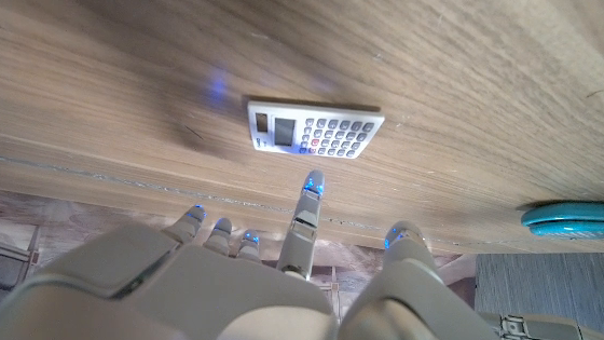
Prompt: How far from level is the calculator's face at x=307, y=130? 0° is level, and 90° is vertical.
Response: 4°

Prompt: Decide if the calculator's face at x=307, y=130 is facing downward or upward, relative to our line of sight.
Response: down

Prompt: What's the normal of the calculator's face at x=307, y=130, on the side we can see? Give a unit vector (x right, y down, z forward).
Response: (-0.04, 0.90, -0.43)

